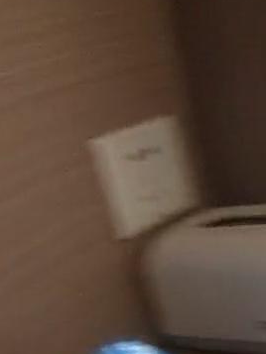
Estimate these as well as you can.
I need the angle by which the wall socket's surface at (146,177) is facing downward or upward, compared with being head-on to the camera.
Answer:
upward by 8 deg
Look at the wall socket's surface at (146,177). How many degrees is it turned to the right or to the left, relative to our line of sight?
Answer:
to the right by 41 deg
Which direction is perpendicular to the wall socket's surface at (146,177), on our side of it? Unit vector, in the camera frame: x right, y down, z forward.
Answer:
x=0.64, y=-0.11, z=-0.76
